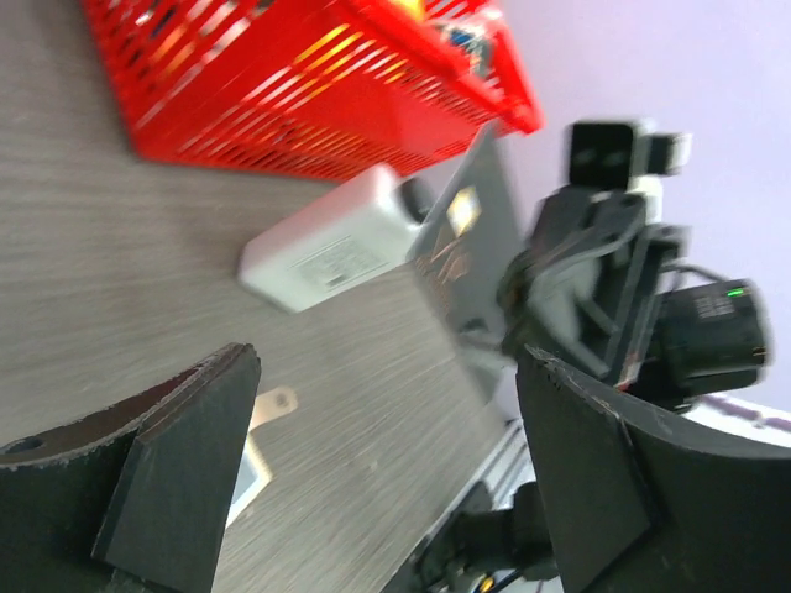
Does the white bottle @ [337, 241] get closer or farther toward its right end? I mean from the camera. Closer.
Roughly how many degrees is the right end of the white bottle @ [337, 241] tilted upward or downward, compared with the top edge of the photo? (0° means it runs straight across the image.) 29° up.
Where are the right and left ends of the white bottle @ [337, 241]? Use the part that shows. [428, 191] and [246, 293]
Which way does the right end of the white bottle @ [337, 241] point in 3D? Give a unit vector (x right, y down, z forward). [0.81, -0.36, -0.47]
